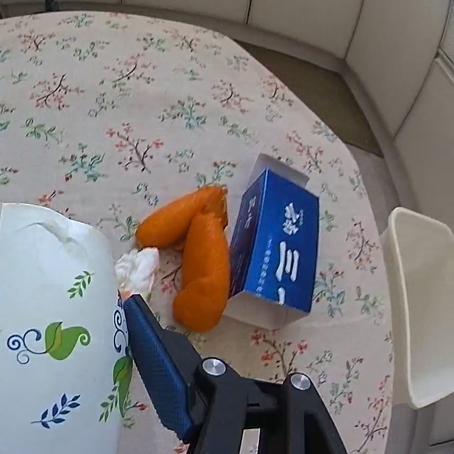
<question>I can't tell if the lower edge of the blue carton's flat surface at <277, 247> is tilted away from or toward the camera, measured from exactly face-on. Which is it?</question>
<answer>toward</answer>
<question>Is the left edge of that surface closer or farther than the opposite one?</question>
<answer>closer</answer>
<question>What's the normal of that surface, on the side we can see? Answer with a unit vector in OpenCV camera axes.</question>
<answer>[0.35, -0.50, -0.79]</answer>
